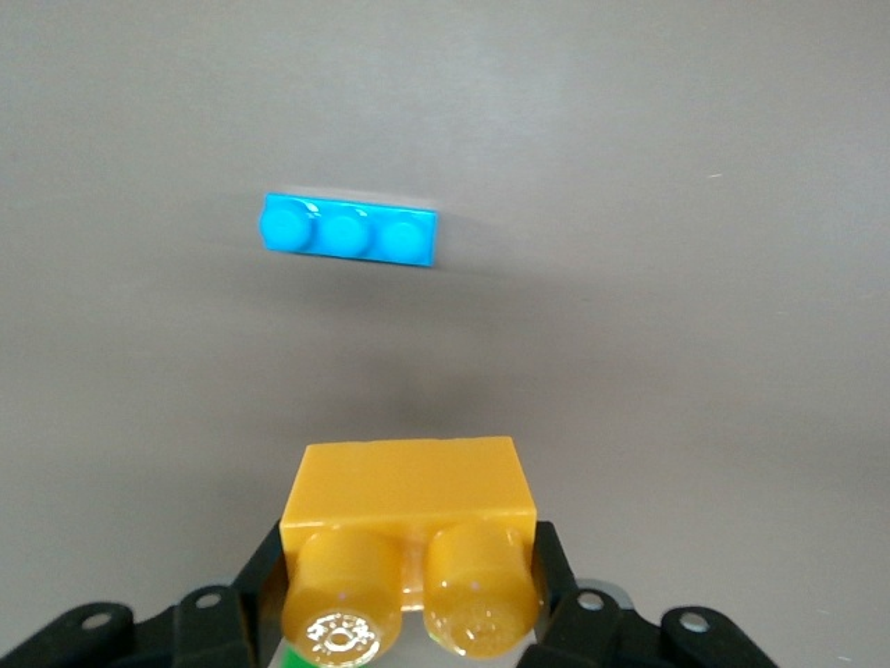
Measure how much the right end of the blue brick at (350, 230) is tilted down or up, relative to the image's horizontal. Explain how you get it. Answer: Ends: right (435, 241); left (259, 219)
Result: 7° down
